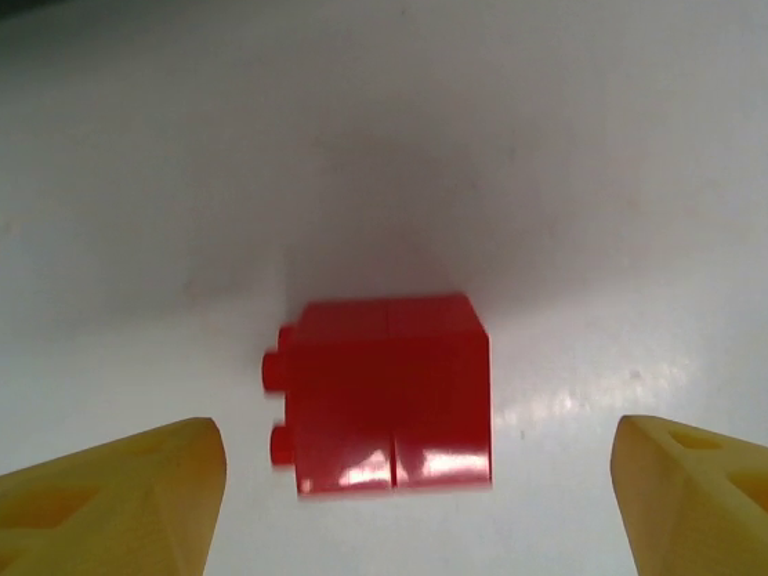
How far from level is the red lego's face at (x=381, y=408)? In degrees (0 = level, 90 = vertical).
2°
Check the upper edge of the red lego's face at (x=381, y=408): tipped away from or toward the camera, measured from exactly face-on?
toward the camera
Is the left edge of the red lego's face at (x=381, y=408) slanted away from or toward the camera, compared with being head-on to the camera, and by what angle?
1° away from the camera
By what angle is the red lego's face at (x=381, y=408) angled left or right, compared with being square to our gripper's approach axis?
3° right
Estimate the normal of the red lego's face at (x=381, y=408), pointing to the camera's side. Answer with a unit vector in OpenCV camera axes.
(-0.01, 0.23, -0.97)
